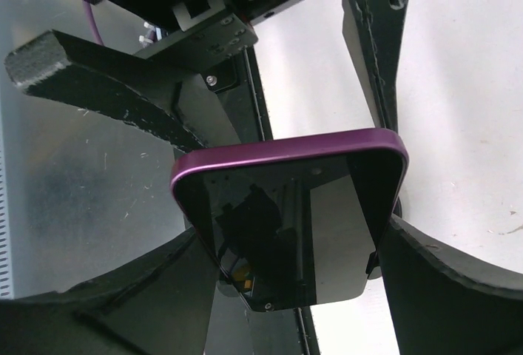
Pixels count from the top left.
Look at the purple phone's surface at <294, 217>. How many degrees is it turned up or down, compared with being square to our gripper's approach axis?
0 degrees
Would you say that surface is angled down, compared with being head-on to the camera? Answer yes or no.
yes
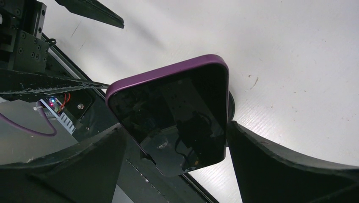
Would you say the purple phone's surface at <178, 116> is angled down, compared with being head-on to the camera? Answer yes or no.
yes
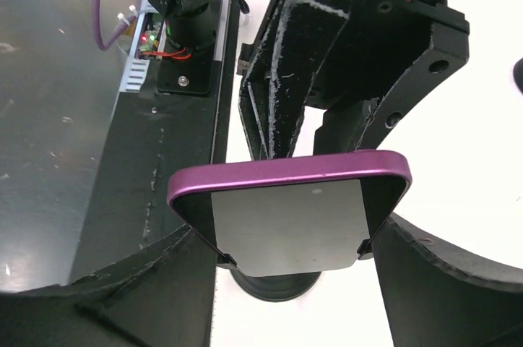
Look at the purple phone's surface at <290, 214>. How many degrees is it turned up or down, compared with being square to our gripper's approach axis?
8 degrees down
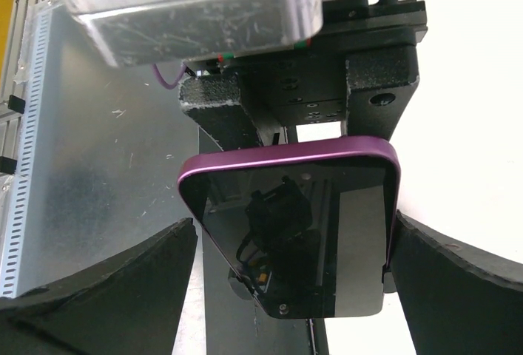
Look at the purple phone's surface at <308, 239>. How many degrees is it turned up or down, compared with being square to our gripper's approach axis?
8 degrees up
